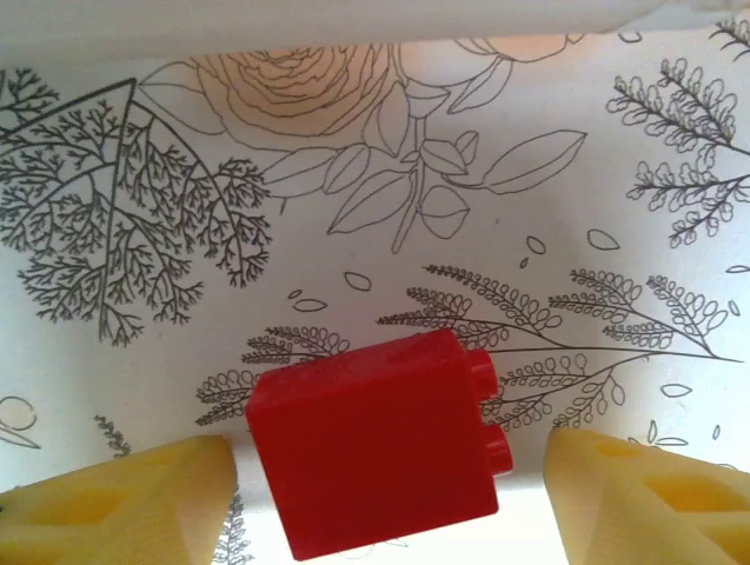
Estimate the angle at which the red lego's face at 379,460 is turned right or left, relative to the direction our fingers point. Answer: 2 degrees right.
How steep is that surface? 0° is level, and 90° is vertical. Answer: 2 degrees.
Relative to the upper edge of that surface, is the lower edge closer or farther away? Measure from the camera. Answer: Farther away.
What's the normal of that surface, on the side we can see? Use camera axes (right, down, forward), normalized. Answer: (0.03, 0.17, -0.98)
